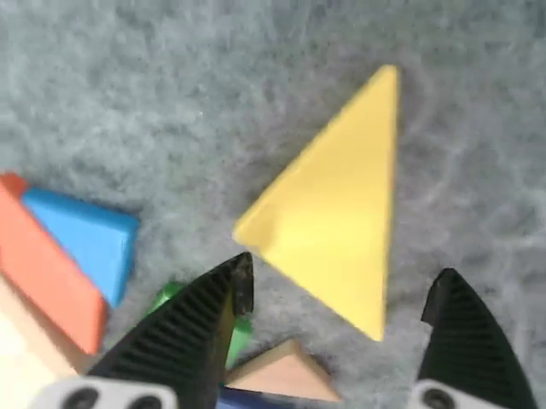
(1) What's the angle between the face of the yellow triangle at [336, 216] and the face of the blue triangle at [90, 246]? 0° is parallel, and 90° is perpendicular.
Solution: 0 degrees
